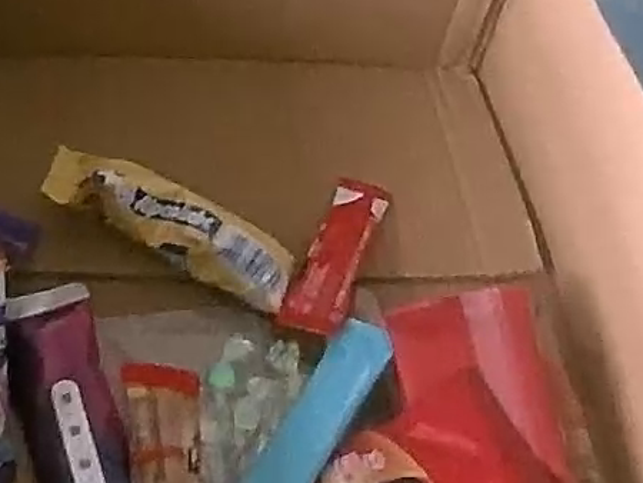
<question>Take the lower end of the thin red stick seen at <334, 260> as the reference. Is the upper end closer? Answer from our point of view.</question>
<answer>Nope</answer>
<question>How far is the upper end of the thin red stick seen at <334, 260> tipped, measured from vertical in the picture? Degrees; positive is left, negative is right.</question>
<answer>-25</answer>
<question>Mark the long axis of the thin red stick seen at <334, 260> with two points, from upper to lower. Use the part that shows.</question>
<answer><369, 181> and <297, 338></answer>
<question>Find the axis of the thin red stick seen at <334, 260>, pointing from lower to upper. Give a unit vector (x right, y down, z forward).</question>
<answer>x=0.32, y=-0.65, z=0.70</answer>
